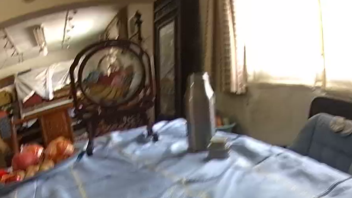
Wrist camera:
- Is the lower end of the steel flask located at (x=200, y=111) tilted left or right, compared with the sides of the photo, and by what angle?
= Right by 1°.
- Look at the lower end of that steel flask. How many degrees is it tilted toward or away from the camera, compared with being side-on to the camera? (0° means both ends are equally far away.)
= Toward the camera by 2°.
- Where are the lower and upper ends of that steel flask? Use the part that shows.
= (x=201, y=151) and (x=199, y=72)
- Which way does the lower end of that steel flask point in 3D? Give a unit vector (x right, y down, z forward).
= (0.04, 1.00, -0.09)
